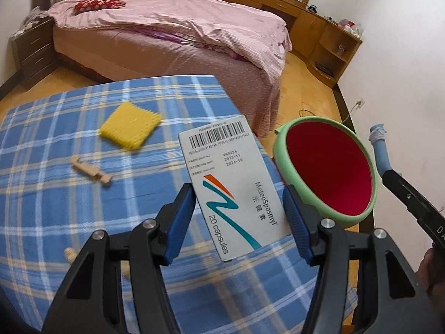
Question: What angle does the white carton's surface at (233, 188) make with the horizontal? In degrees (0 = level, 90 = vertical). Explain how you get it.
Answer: Normal (right, down, forward): [0.02, -0.23, -0.97]
Up: [0.21, -0.55, -0.80]
Result: 24°.

